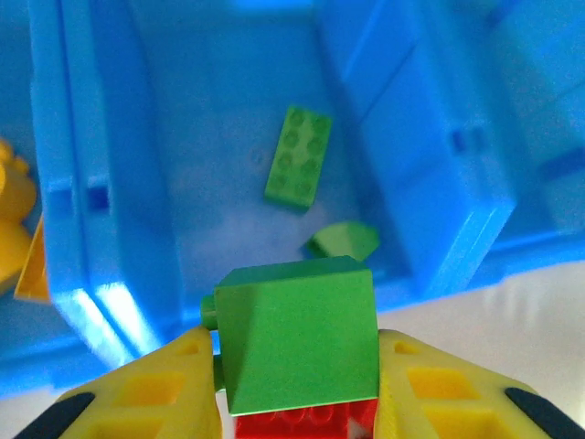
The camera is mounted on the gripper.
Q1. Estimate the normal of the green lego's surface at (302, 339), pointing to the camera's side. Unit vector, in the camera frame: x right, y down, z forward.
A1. [0.00, -0.03, -1.00]

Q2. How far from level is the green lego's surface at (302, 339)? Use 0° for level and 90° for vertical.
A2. 13 degrees

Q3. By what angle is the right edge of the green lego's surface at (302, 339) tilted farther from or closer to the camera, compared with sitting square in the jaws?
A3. 1 degree farther

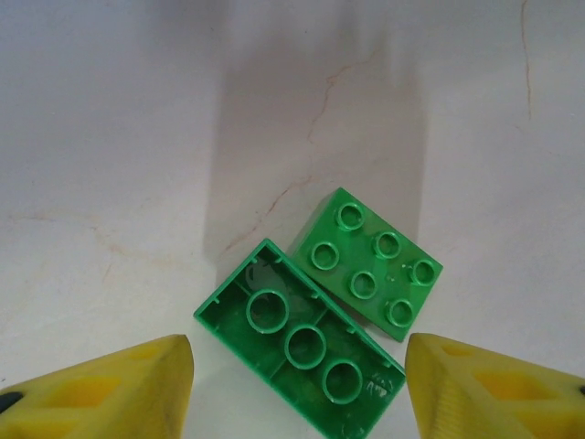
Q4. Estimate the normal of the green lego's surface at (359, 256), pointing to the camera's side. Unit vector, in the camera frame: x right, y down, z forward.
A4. [0.23, -0.17, -0.96]

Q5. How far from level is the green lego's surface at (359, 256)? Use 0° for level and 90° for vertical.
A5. 1 degree

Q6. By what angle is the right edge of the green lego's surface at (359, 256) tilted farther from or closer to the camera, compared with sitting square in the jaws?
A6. 15 degrees farther

